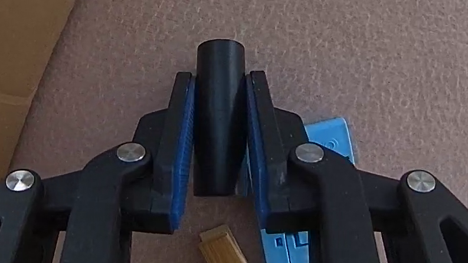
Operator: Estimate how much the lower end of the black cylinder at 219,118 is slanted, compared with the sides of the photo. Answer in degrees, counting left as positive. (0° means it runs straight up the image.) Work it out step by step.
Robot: Ends: lower 216,197; upper 222,39
Result: 2
